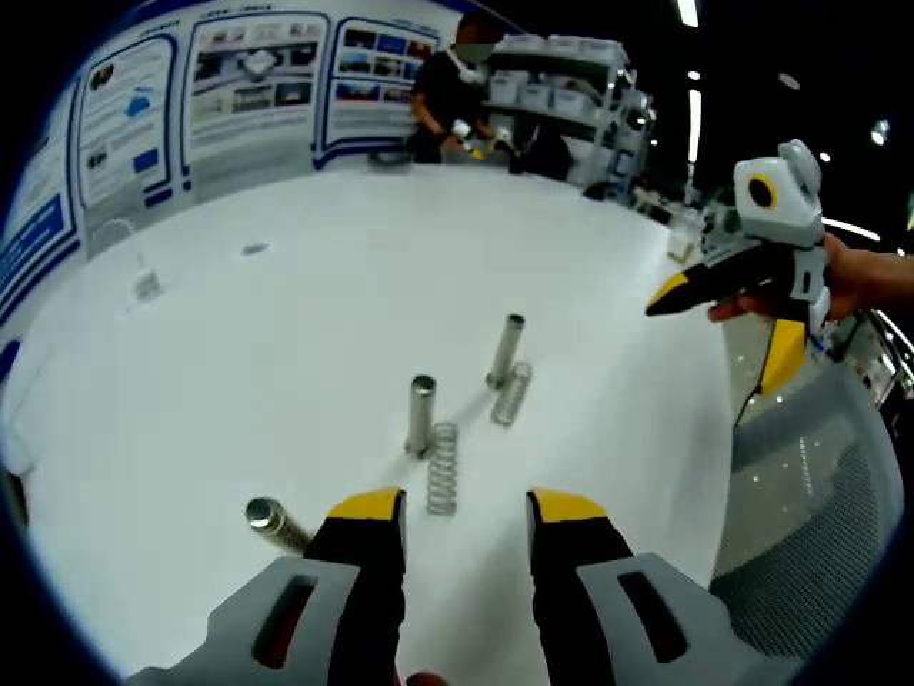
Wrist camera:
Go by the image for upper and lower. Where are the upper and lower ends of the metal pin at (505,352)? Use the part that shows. (517,314) and (493,389)
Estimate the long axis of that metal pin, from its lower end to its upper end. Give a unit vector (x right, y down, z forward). x=0.13, y=-0.75, z=-0.64
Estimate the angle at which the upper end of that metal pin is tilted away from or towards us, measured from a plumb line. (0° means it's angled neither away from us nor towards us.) Towards by 1°
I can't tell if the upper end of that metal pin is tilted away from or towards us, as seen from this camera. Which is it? Towards
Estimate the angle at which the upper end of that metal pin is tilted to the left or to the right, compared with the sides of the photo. Right by 18°
